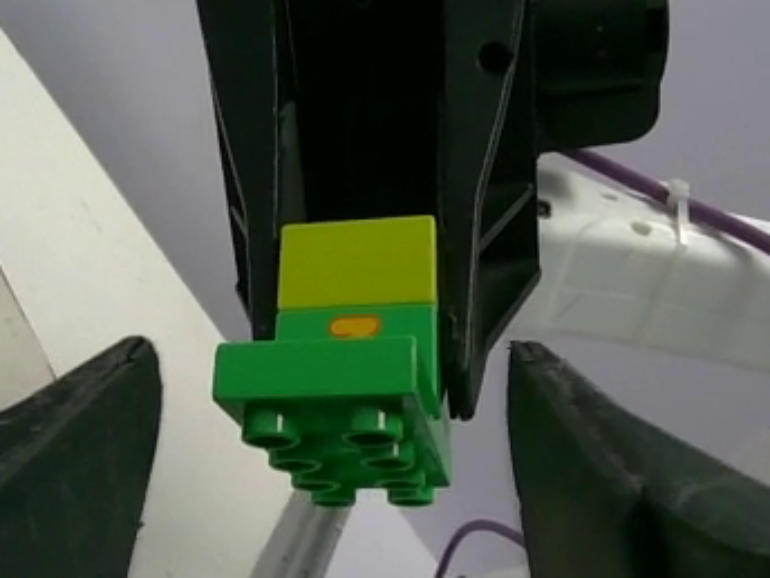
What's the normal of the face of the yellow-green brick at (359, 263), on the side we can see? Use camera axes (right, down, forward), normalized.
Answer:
x=-0.13, y=-0.44, z=-0.89
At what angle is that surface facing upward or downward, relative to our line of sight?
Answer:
28° upward
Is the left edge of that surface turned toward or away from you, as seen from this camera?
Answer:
Away from me
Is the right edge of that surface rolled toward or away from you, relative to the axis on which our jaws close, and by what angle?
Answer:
8° toward me
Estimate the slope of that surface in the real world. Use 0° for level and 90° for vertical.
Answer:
68°
